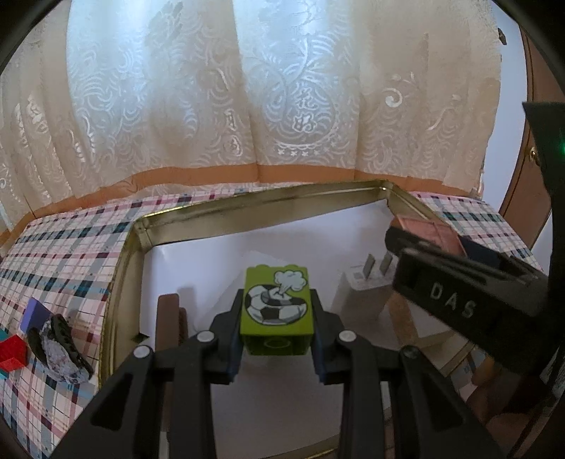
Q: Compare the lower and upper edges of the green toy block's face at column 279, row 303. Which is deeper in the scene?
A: upper
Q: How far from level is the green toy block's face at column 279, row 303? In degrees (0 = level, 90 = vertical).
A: 3 deg
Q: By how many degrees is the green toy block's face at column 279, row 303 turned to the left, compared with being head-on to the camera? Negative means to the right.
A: -1
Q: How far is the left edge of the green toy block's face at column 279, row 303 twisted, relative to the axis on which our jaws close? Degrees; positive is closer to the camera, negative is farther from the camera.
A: -1
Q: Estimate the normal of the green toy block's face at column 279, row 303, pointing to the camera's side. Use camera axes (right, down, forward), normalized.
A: x=0.02, y=-0.75, z=-0.66
